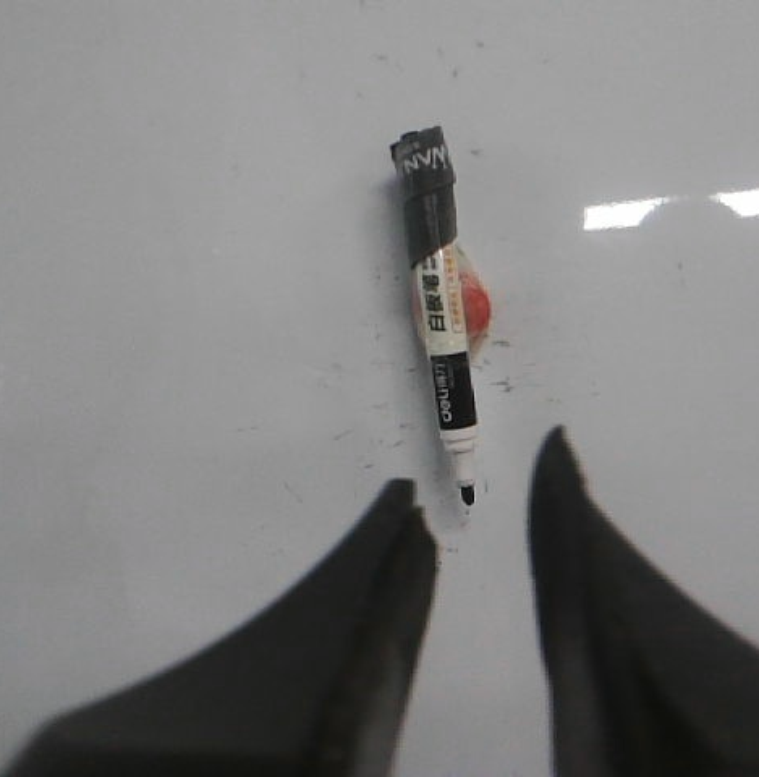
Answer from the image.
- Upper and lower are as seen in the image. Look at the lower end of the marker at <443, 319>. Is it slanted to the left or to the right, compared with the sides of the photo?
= Right
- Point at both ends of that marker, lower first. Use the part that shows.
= <470, 504> and <416, 129>
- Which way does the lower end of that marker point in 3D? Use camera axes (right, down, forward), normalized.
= [0.15, 0.98, 0.14]
